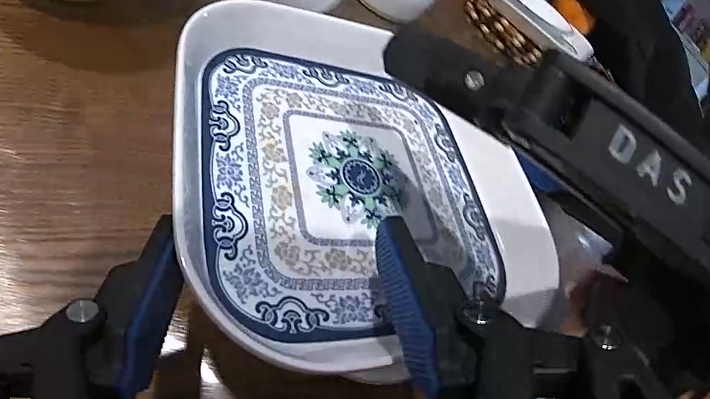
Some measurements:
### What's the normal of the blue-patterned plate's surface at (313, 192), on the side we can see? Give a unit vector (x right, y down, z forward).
(0.50, -0.47, -0.72)

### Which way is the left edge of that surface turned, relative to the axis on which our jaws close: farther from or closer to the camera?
Closer to the camera

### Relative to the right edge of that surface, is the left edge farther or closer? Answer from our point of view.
Closer

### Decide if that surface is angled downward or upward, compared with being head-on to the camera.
Upward

